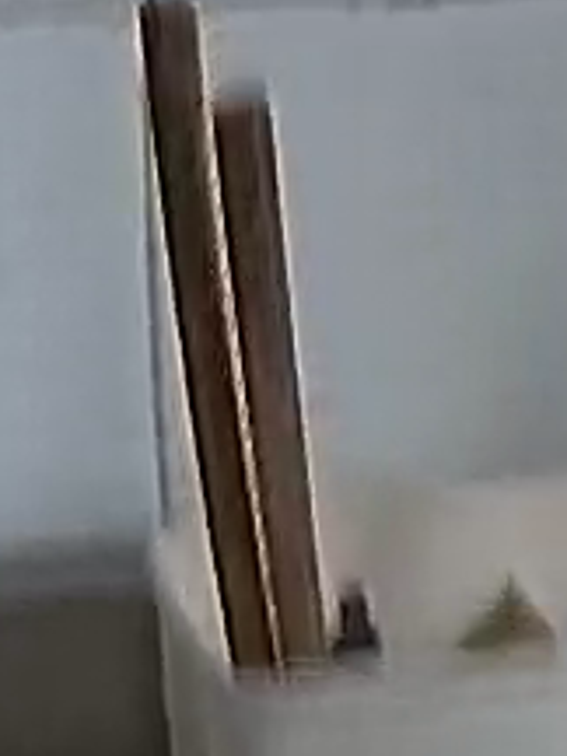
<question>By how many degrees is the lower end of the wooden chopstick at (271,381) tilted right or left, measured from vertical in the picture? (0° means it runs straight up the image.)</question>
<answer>7° right</answer>
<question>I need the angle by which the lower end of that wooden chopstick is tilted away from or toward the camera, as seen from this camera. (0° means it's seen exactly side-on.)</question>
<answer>39° away</answer>
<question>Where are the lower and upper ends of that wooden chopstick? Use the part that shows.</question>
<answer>(310,669) and (239,92)</answer>
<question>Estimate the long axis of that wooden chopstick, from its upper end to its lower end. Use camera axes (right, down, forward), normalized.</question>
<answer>[0.10, 0.78, 0.62]</answer>
